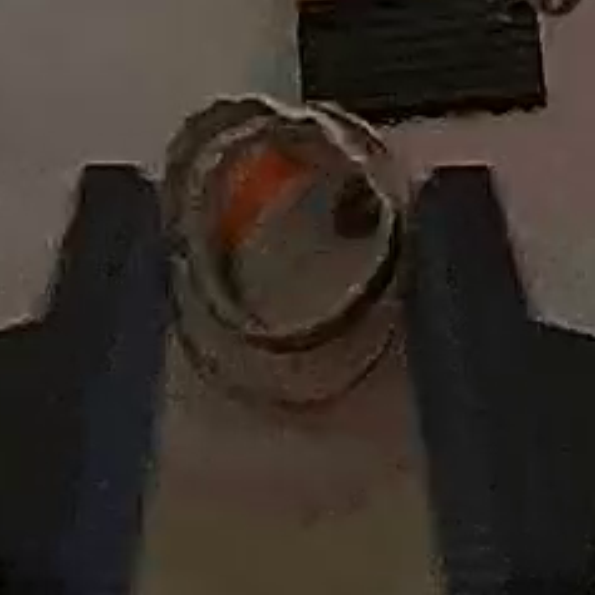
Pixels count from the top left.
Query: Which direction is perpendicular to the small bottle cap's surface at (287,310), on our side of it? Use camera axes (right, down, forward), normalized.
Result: (-0.14, 0.04, -0.99)
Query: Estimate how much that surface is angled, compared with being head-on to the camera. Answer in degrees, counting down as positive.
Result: 3
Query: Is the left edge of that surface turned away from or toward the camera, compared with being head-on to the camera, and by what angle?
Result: 8 degrees away
